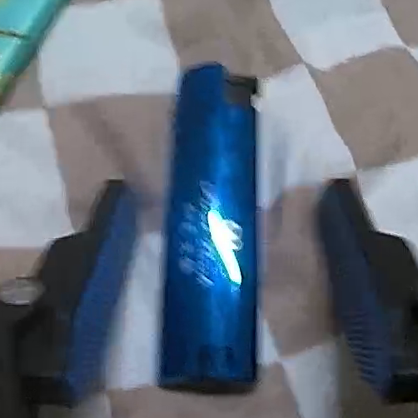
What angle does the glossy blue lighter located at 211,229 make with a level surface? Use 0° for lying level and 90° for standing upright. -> 2 degrees.
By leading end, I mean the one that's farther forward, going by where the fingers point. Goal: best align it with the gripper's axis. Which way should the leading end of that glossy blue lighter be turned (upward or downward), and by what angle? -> Turn it downward by 40 degrees.
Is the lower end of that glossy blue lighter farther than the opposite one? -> Nope.
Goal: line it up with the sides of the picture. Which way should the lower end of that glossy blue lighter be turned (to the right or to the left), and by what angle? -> Turn it to the left by 1 degree.
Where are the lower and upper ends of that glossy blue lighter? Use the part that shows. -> 214,391 and 210,64
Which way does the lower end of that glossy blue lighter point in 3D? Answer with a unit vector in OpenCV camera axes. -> (0.01, 0.95, -0.32)
